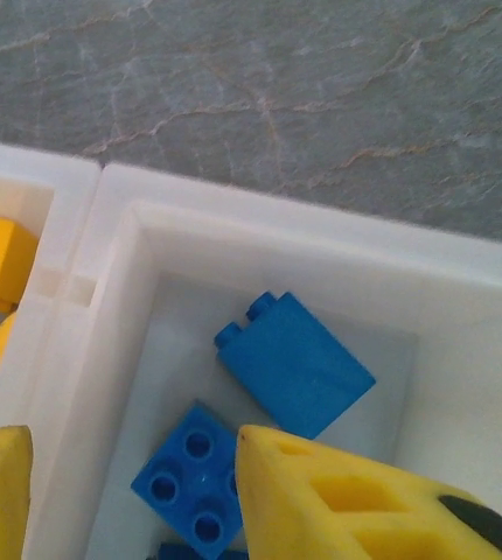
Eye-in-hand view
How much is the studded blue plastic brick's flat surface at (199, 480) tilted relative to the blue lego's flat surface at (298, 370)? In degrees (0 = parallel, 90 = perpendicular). 8°
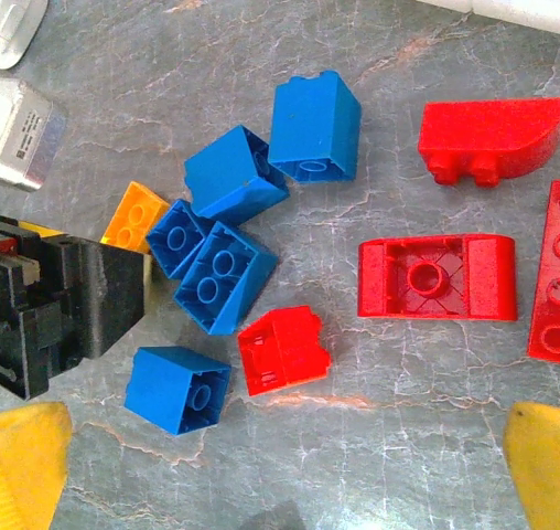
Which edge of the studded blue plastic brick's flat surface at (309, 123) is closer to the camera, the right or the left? the right edge
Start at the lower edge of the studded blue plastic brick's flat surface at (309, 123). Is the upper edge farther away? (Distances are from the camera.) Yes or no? yes
